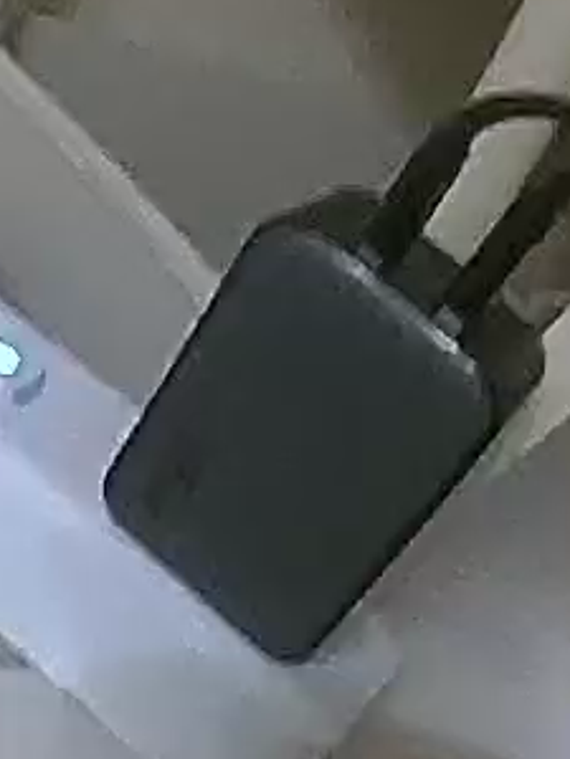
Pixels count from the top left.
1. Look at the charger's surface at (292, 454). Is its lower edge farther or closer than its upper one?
farther
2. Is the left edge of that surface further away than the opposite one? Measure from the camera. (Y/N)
Y
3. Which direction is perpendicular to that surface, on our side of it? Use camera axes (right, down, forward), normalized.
[-0.35, 0.28, -0.90]
